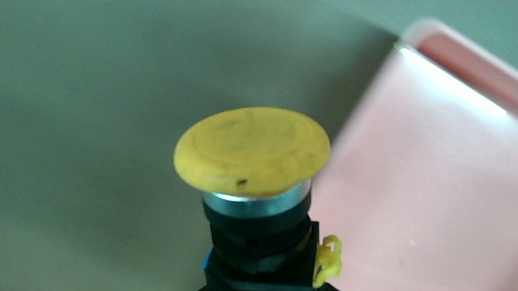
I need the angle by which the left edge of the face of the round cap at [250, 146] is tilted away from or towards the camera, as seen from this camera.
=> 7 degrees away from the camera
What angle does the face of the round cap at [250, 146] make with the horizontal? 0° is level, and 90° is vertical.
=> 70 degrees
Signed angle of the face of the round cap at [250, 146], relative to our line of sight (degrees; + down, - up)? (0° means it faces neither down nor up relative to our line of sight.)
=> -55
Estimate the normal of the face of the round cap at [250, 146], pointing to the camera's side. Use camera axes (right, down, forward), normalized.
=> [-0.06, -0.82, -0.57]
